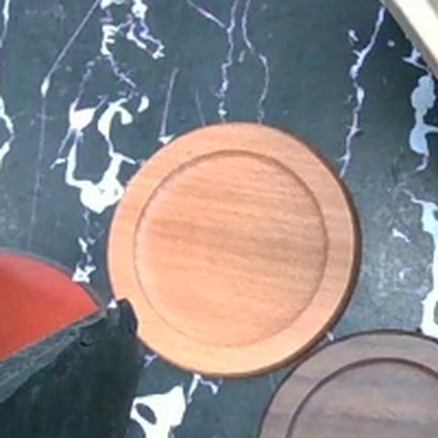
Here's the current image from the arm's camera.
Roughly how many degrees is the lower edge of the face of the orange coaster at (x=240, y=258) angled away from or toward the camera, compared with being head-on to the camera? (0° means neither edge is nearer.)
8 degrees toward.
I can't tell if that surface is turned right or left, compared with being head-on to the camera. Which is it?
Left.
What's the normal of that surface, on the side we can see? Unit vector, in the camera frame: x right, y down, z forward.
(-0.29, -0.17, -0.94)
